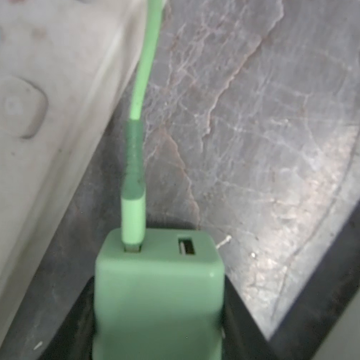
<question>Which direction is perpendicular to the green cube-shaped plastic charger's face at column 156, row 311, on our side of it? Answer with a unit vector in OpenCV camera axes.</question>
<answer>x=0.08, y=0.18, z=-0.98</answer>
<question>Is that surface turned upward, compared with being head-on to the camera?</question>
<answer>No.</answer>
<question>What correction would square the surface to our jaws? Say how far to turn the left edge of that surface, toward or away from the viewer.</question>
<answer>Turn it toward the viewer by 1 degree.</answer>
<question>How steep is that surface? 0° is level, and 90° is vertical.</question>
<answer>5 degrees.</answer>
